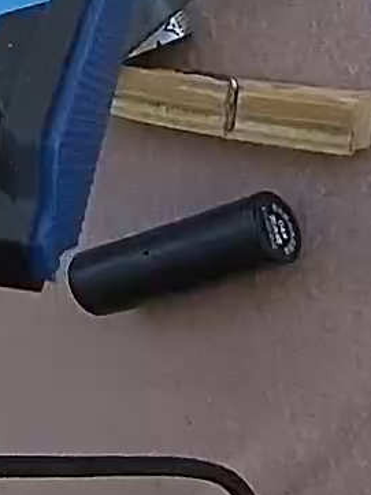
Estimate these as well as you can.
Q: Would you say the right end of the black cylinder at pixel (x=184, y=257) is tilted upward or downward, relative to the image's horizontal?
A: upward
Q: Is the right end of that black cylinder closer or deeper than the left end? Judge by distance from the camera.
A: closer
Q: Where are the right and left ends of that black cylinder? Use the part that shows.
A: (x=296, y=216) and (x=70, y=291)
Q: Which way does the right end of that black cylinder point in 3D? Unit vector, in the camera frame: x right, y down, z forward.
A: x=0.78, y=-0.29, z=-0.56
